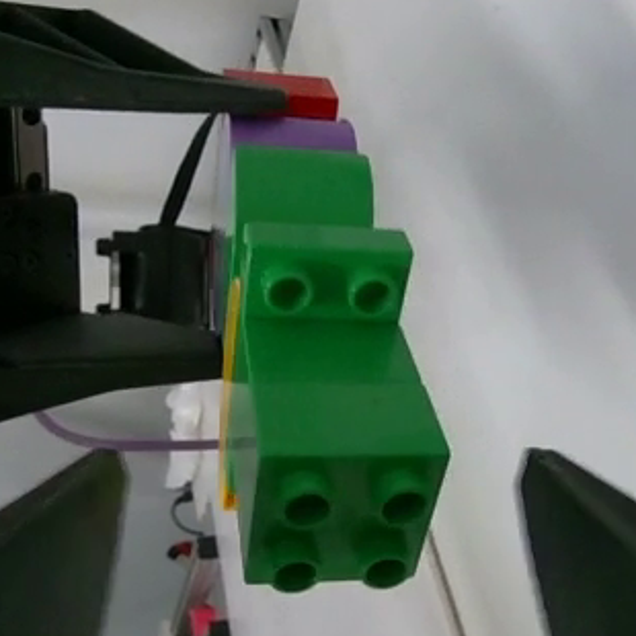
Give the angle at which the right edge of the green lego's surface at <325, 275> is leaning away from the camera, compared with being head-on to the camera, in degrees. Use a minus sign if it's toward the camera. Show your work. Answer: Normal (right, down, forward): (0.03, 0.52, -0.85)
Result: 3
